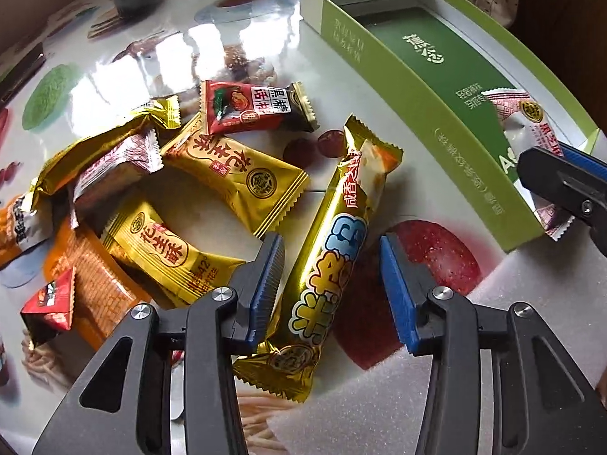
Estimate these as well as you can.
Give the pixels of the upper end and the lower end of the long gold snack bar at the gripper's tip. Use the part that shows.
[380, 126] and [270, 392]
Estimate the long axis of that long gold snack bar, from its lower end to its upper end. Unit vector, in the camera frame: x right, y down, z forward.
x=0.40, y=-0.88, z=0.26
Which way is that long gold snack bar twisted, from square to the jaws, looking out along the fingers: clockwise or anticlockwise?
Clockwise
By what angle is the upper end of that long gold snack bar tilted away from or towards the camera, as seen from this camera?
14 degrees away from the camera
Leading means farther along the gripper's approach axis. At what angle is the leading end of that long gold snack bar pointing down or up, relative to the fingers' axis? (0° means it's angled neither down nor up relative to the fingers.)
45 degrees up
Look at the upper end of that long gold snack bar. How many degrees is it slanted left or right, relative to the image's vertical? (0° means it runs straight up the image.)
23 degrees right
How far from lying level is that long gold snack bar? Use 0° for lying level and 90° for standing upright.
1 degree
